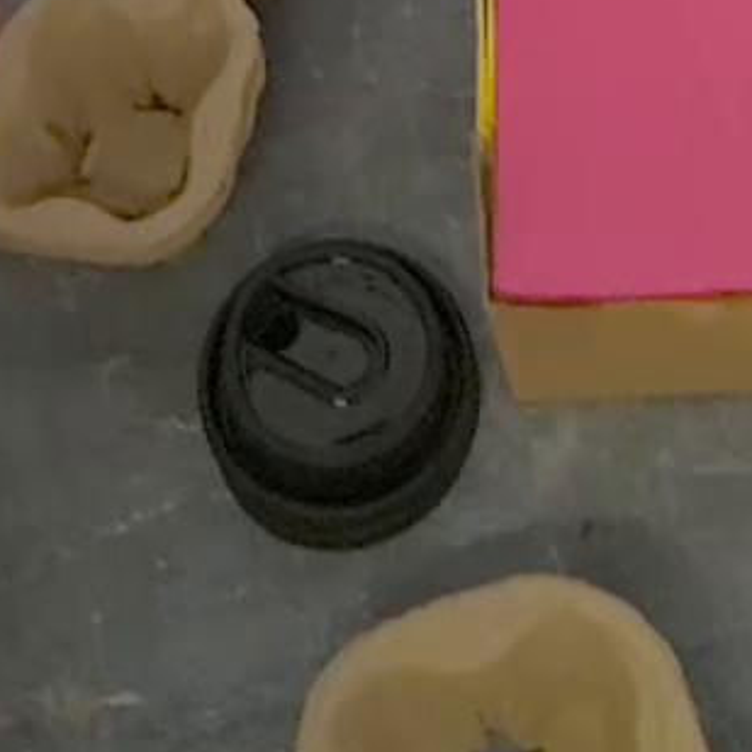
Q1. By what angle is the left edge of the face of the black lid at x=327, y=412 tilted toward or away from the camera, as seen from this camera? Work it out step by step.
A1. Normal (right, down, forward): (-0.08, -0.45, -0.89)
Result: 7° away from the camera.

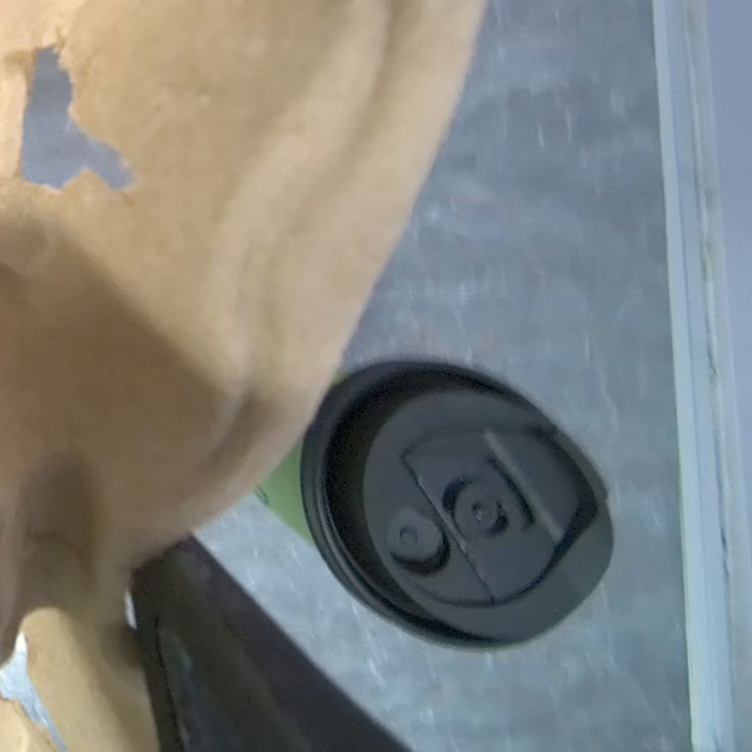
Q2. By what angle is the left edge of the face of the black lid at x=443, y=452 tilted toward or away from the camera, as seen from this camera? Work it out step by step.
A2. Normal (right, down, forward): (0.47, 0.04, -0.88)
Result: 31° toward the camera.

